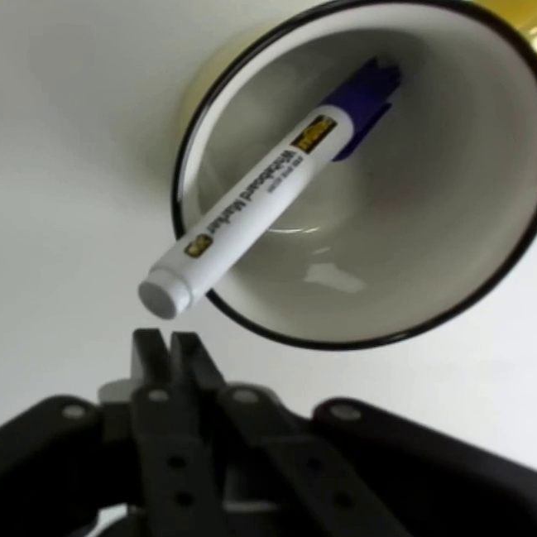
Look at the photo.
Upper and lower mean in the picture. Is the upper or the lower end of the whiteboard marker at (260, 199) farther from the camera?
the upper end

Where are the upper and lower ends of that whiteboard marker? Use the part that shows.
(392, 65) and (149, 311)

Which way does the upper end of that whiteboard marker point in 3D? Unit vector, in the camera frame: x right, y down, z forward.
[0.50, -0.59, 0.63]

